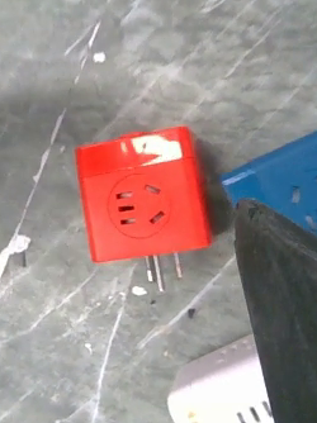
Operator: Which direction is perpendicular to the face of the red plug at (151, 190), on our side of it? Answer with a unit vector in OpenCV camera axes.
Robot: [-0.16, 0.03, -0.99]
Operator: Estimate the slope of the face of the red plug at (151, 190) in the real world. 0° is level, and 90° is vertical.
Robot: 1°
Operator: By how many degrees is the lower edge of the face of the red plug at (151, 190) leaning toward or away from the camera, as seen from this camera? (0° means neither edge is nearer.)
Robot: 0°
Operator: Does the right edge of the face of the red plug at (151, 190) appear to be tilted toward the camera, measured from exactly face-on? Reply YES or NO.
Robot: YES
